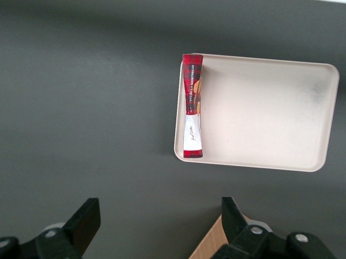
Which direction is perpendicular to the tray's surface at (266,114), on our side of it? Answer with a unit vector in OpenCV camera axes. x=-0.05, y=0.09, z=-0.99
